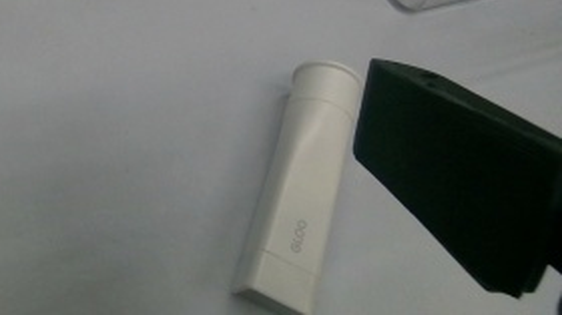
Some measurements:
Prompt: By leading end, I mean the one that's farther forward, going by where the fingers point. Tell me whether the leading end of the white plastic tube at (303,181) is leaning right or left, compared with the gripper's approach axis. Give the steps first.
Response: Ends: upper (332,62); lower (271,307)
Axis, lower to upper (right, down, forward): x=0.26, y=-0.86, z=0.44
Fingers: x=-0.28, y=-0.48, z=0.83
Result: right

